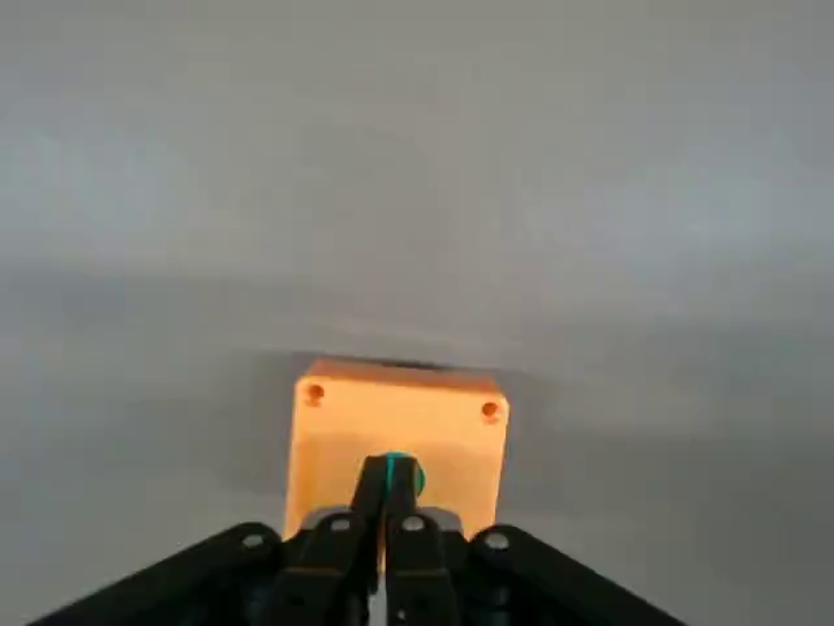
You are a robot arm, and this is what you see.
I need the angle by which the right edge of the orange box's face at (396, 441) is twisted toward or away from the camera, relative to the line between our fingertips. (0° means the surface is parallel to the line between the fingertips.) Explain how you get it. Normal (right, down, forward): (0.01, 0.04, -1.00)
Line between the fingertips: (1.00, 0.00, -0.02)
Result: 2° away from the camera.
